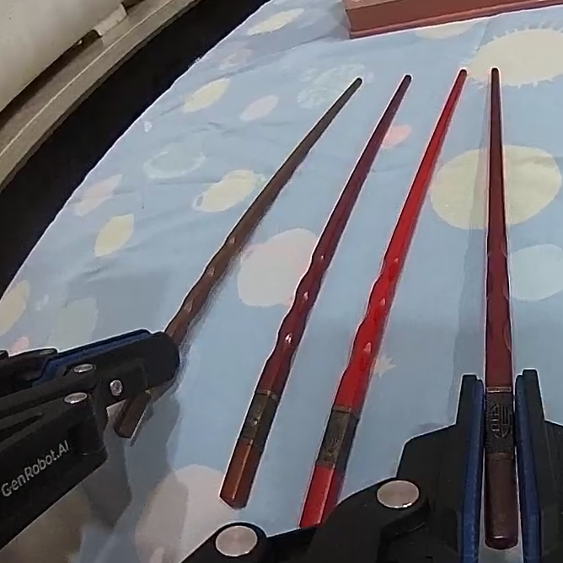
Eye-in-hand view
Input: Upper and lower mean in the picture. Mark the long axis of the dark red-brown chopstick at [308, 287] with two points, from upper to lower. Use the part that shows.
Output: [408, 76] and [231, 506]
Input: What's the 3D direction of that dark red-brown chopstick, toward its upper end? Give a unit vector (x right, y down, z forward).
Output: (0.37, -0.77, 0.52)
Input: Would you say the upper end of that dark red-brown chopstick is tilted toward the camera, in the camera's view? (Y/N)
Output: N
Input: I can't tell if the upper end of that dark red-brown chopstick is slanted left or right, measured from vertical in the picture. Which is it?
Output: Right.
